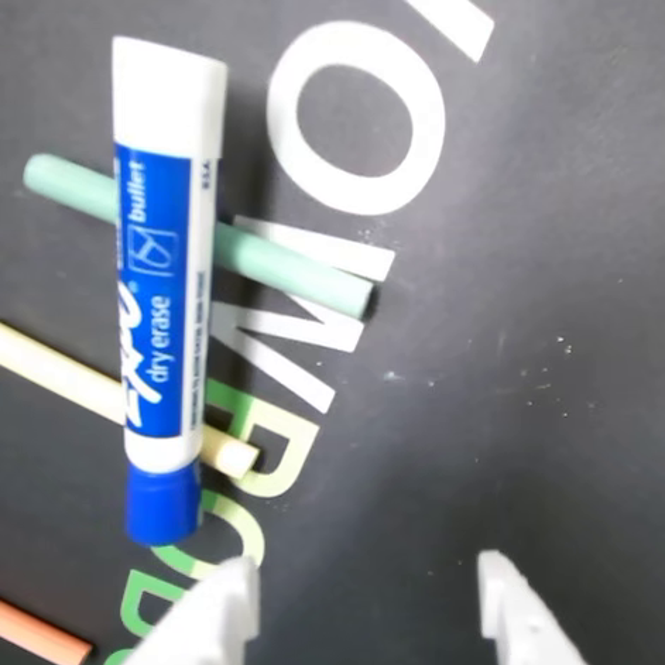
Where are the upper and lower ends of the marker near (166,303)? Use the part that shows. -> (174,48) and (160,545)
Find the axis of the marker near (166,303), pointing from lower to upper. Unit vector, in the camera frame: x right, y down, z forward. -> x=0.16, y=-0.89, z=-0.42
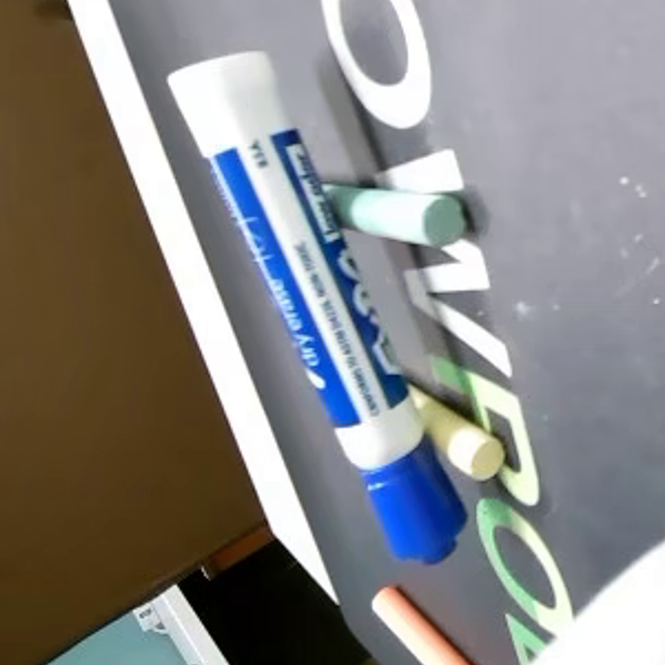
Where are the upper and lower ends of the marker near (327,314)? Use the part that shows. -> (211,60) and (439,560)
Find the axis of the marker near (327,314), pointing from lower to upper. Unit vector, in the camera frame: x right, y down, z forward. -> x=-0.40, y=-0.89, z=-0.20
